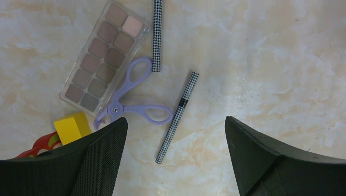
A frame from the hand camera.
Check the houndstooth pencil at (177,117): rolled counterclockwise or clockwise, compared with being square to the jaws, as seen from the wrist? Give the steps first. Ends: upper (195,72); lower (157,163)
Axis, lower to upper (right, down, forward): x=0.37, y=-0.91, z=-0.17
Fingers: x=0.01, y=-0.76, z=0.65
Result: clockwise
